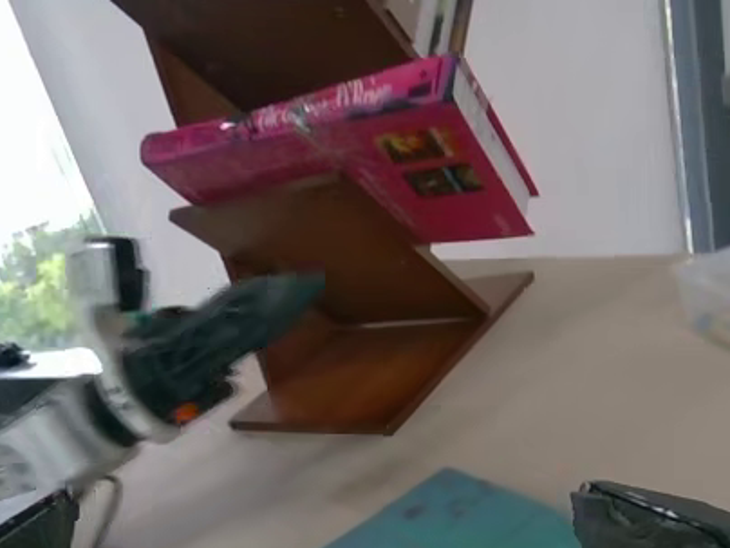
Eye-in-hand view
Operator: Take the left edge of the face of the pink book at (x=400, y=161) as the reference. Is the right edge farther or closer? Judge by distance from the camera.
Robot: Closer
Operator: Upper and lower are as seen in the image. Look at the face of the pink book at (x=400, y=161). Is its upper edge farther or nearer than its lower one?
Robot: Nearer
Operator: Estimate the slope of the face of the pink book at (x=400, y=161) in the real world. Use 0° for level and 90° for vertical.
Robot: 50 degrees
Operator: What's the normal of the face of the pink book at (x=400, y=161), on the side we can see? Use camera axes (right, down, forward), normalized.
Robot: (-0.16, 0.88, -0.44)
